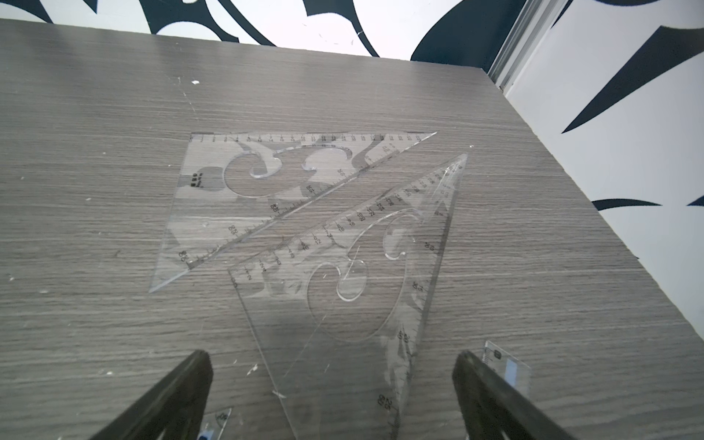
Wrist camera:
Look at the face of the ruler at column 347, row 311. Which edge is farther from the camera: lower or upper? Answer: Upper.
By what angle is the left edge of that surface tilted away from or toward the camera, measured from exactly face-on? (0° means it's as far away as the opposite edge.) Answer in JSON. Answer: {"direction": "toward", "degrees": 8}
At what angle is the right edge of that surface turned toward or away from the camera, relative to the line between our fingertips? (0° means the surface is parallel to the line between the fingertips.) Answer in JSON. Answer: {"direction": "away", "degrees": 6}
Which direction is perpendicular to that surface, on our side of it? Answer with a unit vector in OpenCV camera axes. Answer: x=0.14, y=-0.60, z=-0.79
